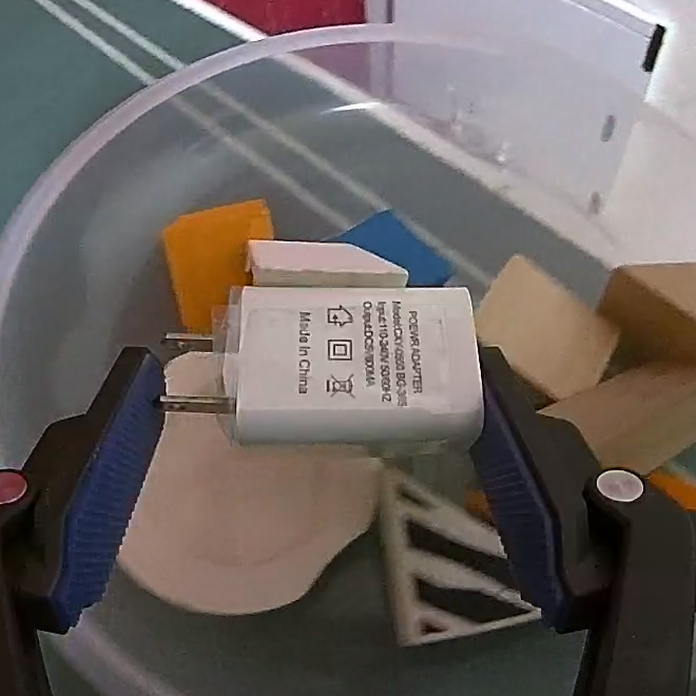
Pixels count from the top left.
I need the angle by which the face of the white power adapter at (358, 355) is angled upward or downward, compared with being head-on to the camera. 24 degrees up
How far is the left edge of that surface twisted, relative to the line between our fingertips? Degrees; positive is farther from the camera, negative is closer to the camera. -1
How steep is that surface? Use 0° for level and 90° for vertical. 5 degrees
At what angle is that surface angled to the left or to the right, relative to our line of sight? 5 degrees right
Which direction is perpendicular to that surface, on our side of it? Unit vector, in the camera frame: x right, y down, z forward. x=0.06, y=-0.42, z=-0.91
